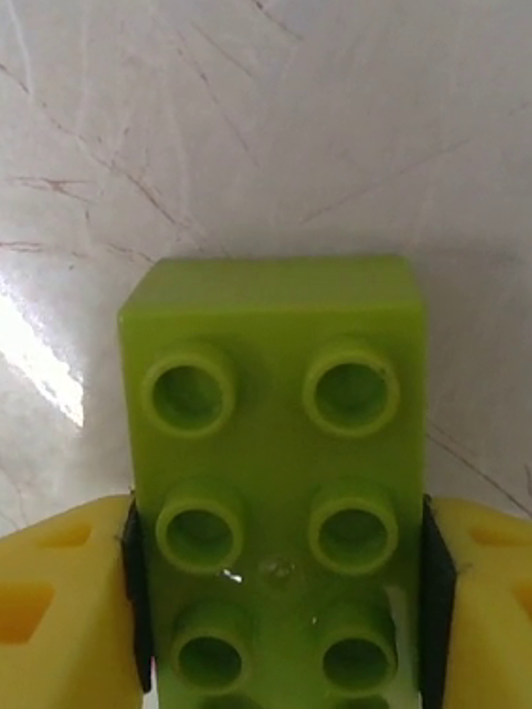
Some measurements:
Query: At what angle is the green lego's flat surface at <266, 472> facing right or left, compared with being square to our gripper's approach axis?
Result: left by 2°
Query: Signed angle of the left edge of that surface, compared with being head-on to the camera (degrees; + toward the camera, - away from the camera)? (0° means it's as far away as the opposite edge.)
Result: -3
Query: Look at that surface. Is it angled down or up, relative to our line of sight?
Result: down
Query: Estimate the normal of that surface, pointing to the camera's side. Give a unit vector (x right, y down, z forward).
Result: (-0.05, 0.36, -0.93)
